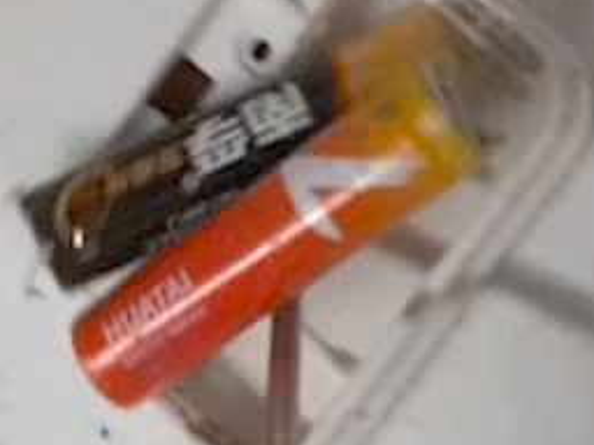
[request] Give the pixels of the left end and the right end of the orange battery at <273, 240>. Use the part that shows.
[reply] <91, 379> and <453, 102>
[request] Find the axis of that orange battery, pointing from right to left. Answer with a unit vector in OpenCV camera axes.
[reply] (-0.79, 0.57, 0.24)
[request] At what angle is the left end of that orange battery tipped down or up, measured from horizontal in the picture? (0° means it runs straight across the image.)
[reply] Down by 37°
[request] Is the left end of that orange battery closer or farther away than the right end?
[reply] Farther away
